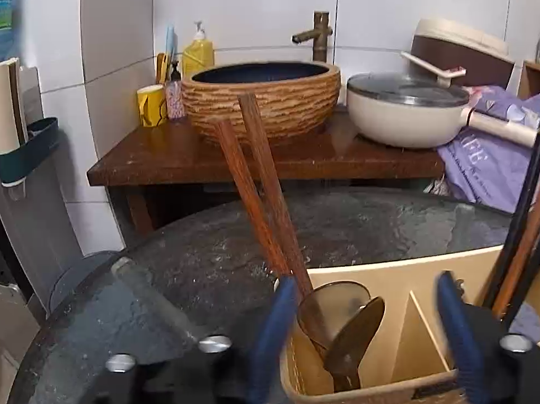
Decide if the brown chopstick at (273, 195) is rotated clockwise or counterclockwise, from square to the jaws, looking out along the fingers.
Counterclockwise.
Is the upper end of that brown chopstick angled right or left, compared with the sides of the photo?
Left.
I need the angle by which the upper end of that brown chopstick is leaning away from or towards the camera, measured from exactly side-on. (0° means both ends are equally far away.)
17 degrees towards.
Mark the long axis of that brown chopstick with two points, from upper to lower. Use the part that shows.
(246, 93) and (307, 295)
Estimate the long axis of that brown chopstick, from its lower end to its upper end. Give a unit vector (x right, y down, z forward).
(-0.29, -0.92, -0.28)
